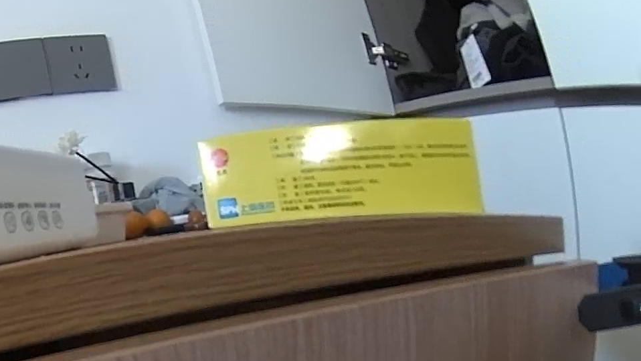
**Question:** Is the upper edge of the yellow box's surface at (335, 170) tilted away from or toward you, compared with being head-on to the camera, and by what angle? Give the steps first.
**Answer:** Normal (right, down, forward): [-0.01, -0.08, -1.00]
Result: away by 6°

